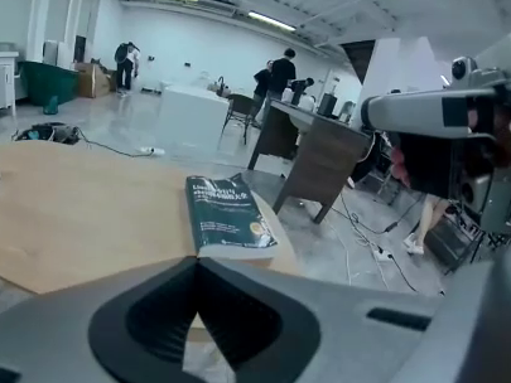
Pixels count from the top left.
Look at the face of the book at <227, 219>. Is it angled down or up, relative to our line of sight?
Up.
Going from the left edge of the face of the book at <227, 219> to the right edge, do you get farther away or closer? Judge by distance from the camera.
Farther away.
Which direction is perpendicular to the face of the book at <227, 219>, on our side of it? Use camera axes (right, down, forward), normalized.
(0.37, -0.80, -0.47)
